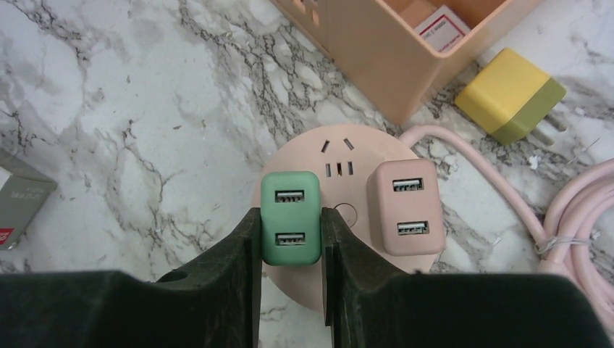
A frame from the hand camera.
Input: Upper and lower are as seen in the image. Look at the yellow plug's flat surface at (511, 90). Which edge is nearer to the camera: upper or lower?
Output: The lower edge.
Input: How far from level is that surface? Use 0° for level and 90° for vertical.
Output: 2 deg.
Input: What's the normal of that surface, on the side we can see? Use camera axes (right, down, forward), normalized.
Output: x=-0.12, y=-0.18, z=-0.98
